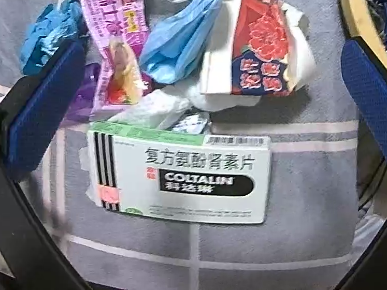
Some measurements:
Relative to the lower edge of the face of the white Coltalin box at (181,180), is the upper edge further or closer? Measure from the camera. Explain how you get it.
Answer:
Normal (right, down, forward): [-0.16, 0.43, -0.89]
Result: Closer
